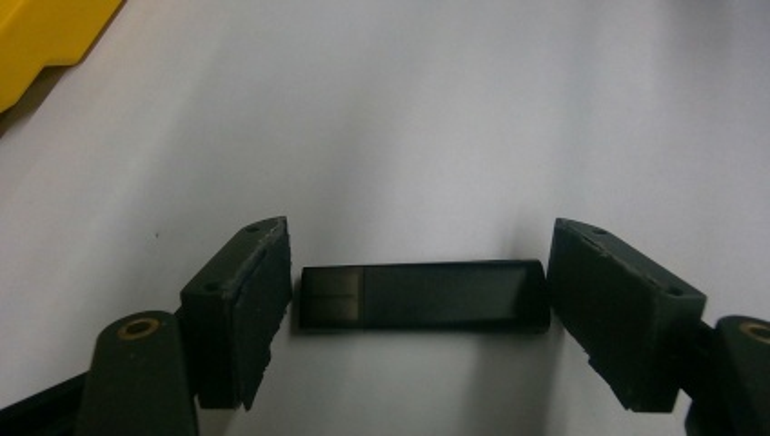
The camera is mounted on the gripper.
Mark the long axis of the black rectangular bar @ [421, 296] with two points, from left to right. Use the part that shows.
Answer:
[300, 296] and [548, 297]
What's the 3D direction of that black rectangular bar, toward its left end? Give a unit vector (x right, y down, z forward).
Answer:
[-1.00, 0.00, 0.04]
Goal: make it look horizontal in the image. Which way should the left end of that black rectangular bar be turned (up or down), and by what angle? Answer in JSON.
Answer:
{"turn": "none", "degrees": 0}
